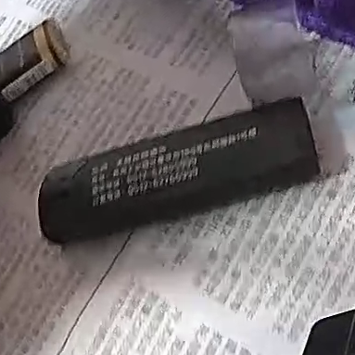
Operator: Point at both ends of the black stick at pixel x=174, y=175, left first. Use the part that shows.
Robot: x=38, y=220 and x=313, y=131
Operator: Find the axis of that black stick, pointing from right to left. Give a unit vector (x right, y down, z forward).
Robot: x=-0.90, y=0.29, z=0.33
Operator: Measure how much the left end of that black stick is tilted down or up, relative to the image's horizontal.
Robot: Down by 18 deg.
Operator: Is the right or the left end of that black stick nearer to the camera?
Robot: Right.
